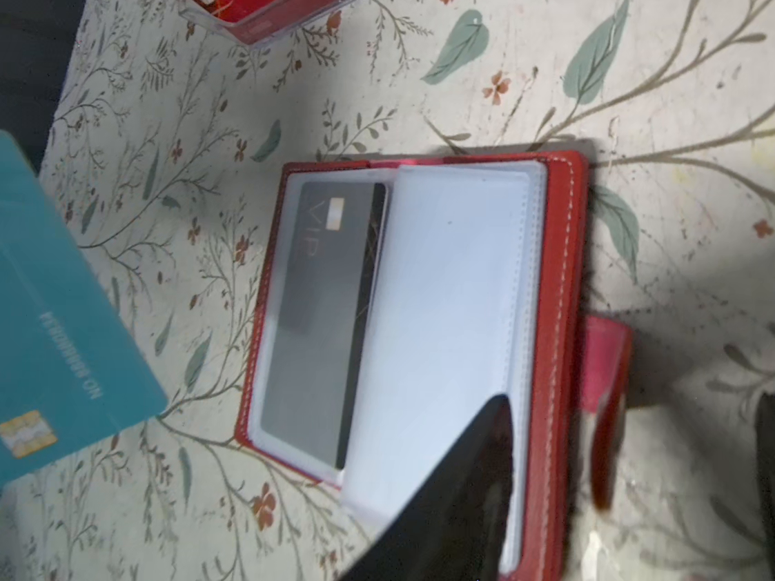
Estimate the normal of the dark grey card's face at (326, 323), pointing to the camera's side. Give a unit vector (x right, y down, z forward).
(-0.84, 0.00, -0.55)
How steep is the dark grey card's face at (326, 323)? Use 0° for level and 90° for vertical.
1°
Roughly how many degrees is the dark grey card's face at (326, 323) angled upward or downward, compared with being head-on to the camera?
Down by 3°
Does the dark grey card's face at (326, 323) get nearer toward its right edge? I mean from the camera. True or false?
True
